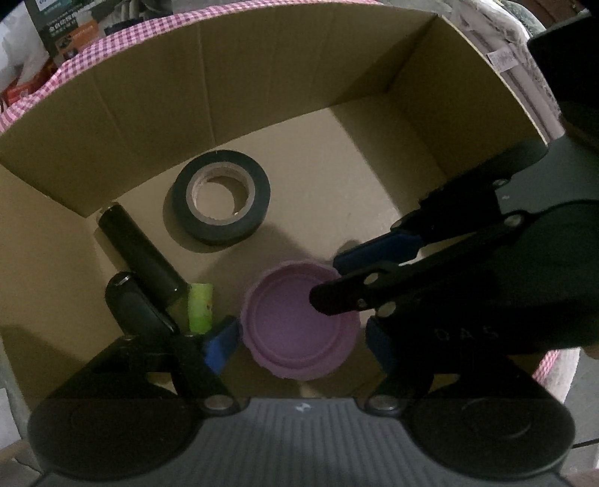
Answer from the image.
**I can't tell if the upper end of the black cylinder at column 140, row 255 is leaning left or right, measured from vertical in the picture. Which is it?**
Left.

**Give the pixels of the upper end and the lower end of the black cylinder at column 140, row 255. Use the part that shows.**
column 107, row 209 and column 177, row 299

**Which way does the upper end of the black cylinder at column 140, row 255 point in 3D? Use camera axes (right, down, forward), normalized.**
(-0.69, -0.72, -0.01)

